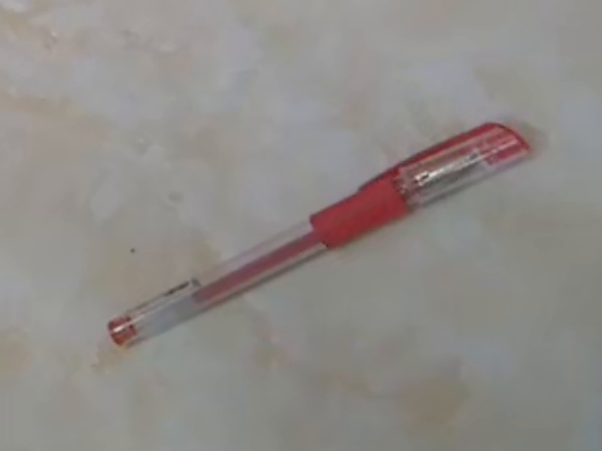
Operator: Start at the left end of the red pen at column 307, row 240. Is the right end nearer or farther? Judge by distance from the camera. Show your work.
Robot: Ends: right column 519, row 131; left column 112, row 340
Axis, left to right (right, down, forward): x=0.83, y=-0.47, z=-0.29
Result: nearer
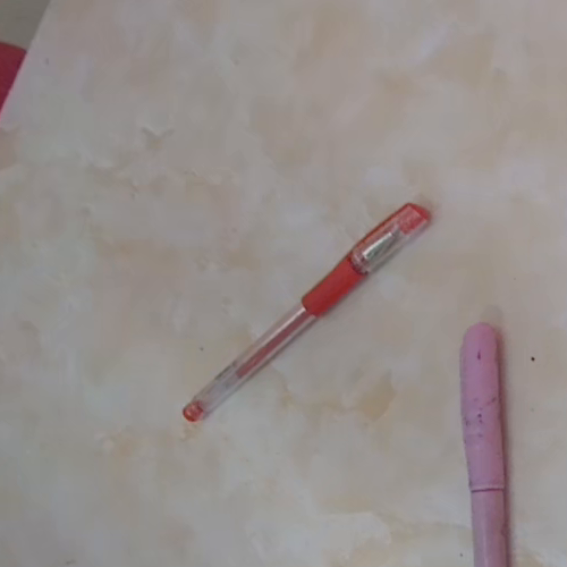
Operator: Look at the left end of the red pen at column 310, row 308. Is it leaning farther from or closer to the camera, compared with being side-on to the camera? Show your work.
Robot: Ends: left column 186, row 420; right column 423, row 206
Axis, right to left (right, down, forward): x=-0.62, y=0.59, z=0.52
Result: farther
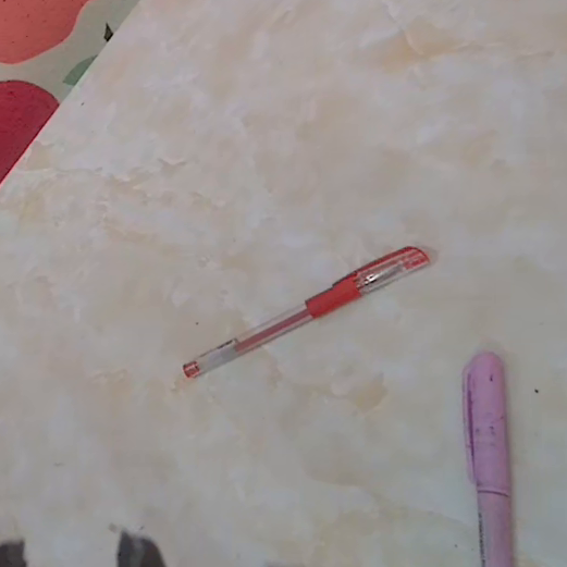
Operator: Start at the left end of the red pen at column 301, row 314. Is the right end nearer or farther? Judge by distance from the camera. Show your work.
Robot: Ends: right column 425, row 250; left column 185, row 375
Axis, left to right (right, down, forward): x=0.85, y=-0.46, z=-0.27
Result: nearer
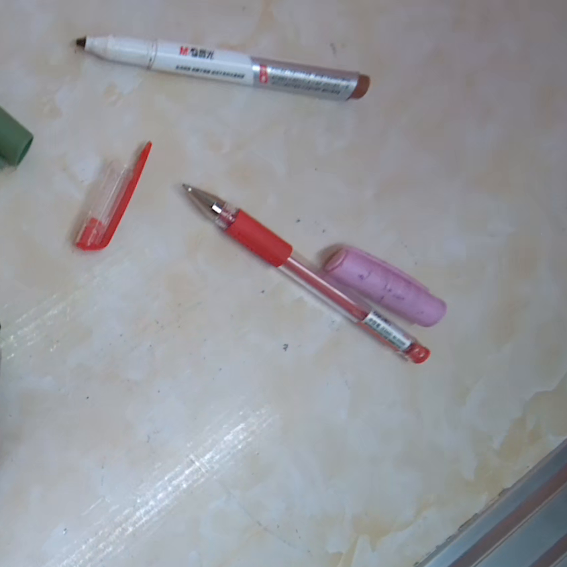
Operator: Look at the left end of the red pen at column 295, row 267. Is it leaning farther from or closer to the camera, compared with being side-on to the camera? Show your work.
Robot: Ends: left column 183, row 184; right column 424, row 362
Axis, right to left (right, down, forward): x=-0.71, y=-0.54, z=-0.46
Result: closer
